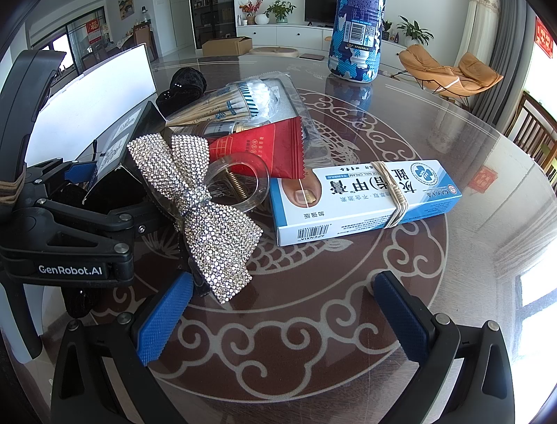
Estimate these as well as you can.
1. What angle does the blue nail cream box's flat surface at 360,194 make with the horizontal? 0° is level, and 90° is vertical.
1 degree
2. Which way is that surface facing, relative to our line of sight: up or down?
up
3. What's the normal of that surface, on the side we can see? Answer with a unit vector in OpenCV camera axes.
(-0.03, -0.57, -0.82)
